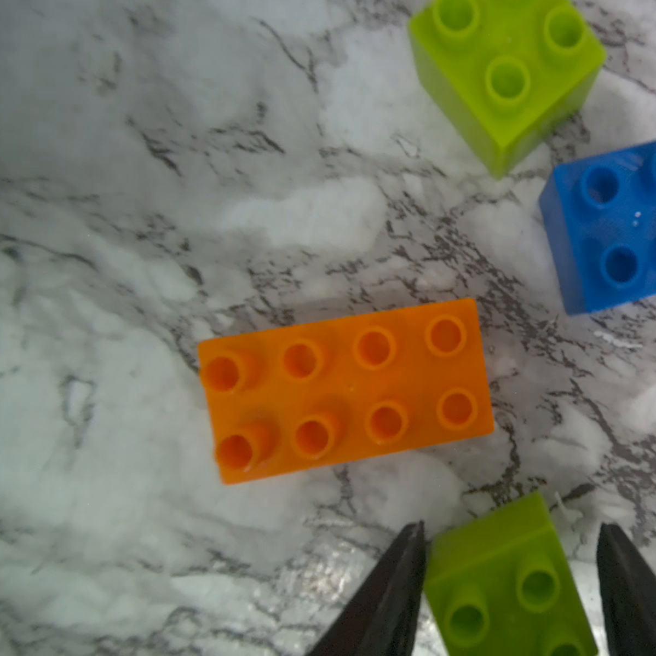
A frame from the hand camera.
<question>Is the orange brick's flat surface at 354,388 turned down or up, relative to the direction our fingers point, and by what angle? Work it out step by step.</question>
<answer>Normal (right, down, forward): [-0.37, 0.01, -0.93]
Fingers: [0.39, -0.44, 0.81]
Result: 25° up</answer>
